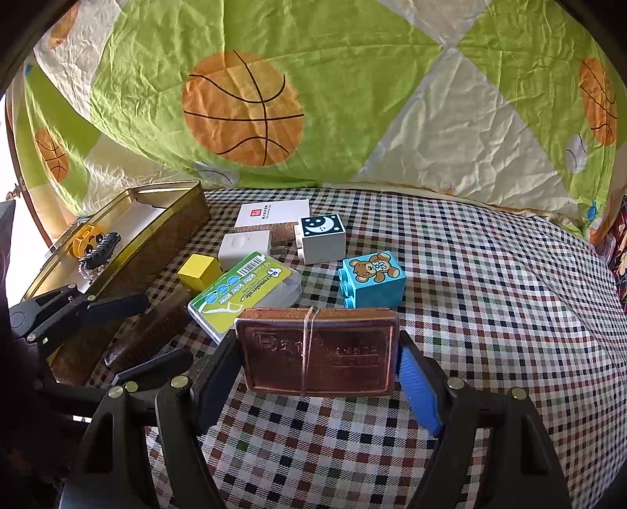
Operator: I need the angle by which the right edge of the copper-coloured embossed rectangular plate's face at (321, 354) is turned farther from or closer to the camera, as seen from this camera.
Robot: Closer by 5°.
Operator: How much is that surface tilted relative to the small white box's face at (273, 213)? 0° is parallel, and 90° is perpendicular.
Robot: 45°.
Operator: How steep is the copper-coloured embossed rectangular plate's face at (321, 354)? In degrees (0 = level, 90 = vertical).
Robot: 51°.
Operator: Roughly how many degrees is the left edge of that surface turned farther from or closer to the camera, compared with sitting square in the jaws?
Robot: Farther by 6°.
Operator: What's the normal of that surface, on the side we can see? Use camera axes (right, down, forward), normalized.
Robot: x=-0.12, y=0.04, z=-0.99
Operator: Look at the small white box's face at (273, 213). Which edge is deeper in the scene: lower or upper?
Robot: Upper.
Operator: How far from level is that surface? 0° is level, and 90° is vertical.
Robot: 6°.
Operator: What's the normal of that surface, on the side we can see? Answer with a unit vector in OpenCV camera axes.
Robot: x=-0.07, y=-0.68, z=-0.73
